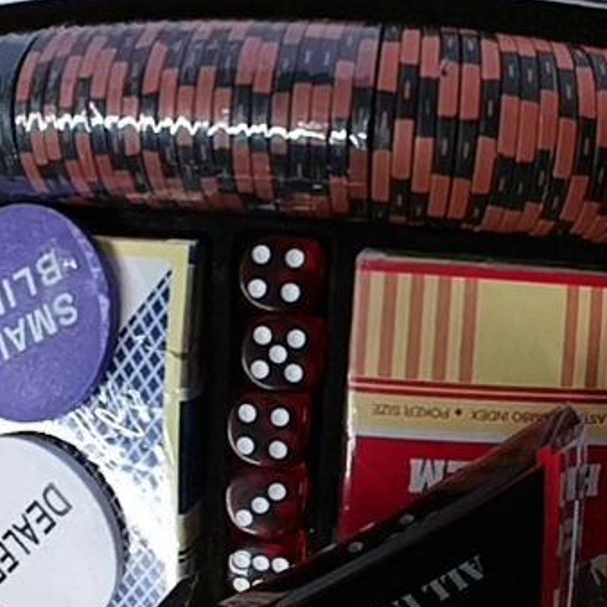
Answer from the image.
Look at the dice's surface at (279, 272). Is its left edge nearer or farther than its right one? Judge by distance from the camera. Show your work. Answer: Normal (right, down, forward): [-0.13, 0.05, -0.99]
Result: Farther.
